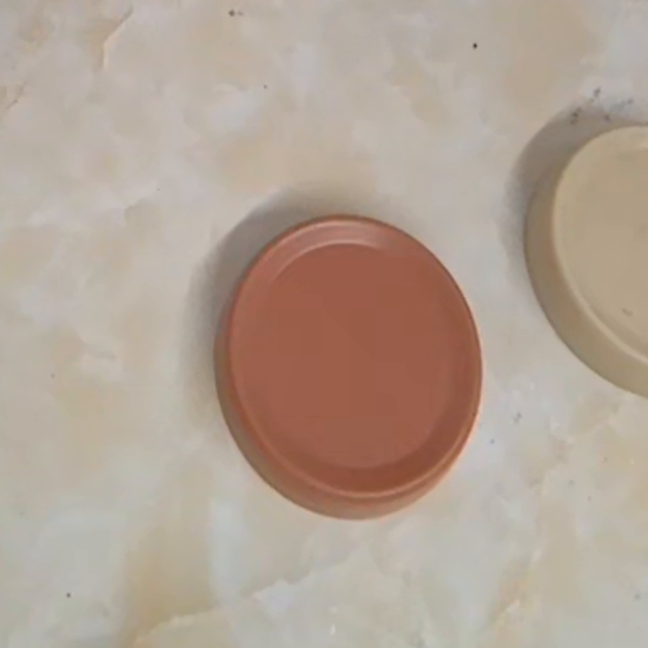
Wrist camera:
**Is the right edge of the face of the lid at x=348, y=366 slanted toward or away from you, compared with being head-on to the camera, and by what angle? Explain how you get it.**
Normal (right, down, forward): [0.16, -0.23, -0.96]
Result: 11 degrees away

